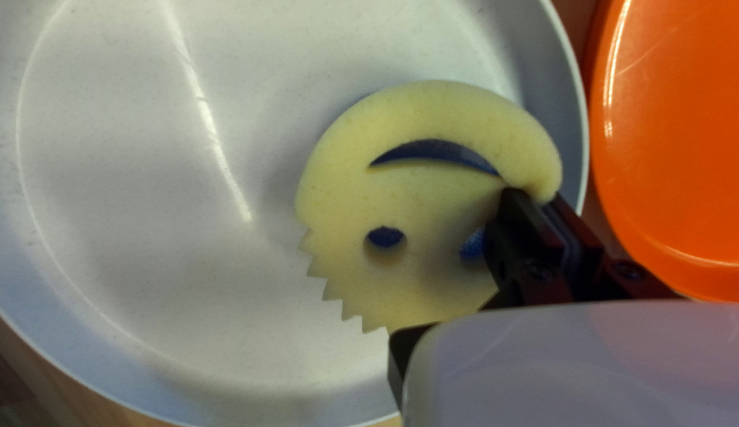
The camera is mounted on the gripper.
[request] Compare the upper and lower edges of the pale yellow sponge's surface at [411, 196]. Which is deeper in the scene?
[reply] lower
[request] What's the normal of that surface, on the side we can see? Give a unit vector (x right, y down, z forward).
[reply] (-0.05, 0.43, -0.90)
